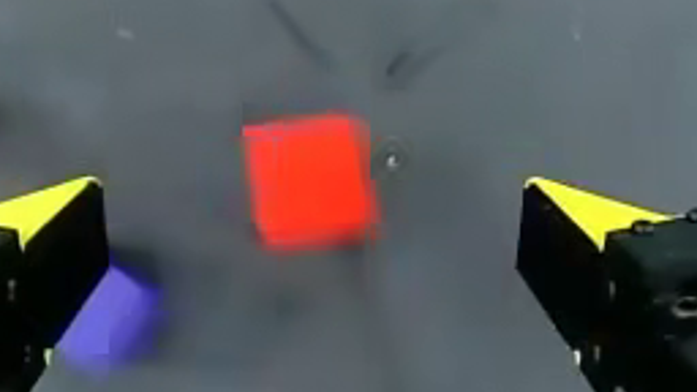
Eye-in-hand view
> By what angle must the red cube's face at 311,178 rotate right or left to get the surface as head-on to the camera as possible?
Turn it 3° left.
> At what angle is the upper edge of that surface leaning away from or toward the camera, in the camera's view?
13° away from the camera.
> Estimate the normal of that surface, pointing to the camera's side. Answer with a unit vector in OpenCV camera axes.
x=0.11, y=-0.19, z=-0.97
